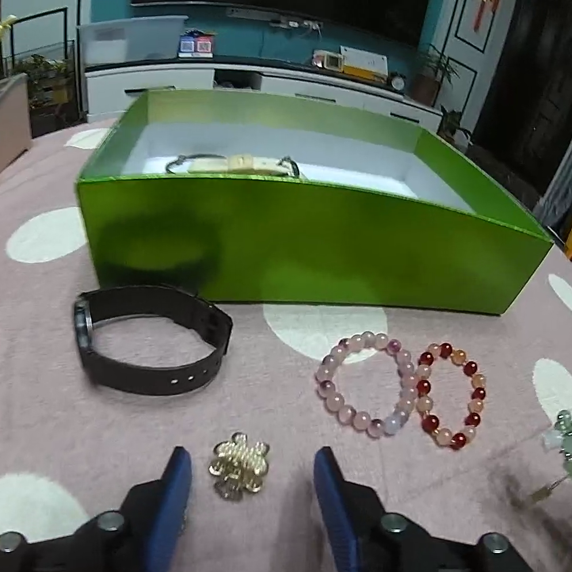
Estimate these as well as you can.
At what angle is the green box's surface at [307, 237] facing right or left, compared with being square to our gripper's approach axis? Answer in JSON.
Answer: {"direction": "right", "degrees": 8}
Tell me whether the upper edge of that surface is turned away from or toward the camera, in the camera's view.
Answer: toward
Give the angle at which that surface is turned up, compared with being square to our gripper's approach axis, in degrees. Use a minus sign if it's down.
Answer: -41
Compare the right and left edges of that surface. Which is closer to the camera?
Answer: left
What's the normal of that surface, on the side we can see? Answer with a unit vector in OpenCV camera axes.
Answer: [0.17, 0.69, -0.70]
